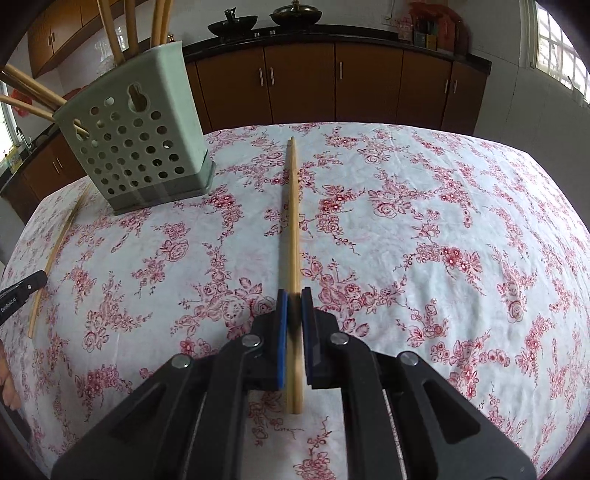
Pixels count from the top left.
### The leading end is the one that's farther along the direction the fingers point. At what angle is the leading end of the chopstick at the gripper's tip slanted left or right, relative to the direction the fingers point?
1 degree left.

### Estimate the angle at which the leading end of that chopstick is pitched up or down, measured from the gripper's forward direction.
36 degrees up.

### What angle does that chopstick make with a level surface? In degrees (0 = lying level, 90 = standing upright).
0 degrees.

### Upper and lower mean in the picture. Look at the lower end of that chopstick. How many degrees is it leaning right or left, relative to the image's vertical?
1 degree right.

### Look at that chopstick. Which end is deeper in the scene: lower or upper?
Upper.

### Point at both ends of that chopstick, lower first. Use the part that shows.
(x=295, y=413) and (x=293, y=137)

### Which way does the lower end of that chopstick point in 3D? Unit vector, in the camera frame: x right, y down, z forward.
(0.01, 0.78, -0.63)

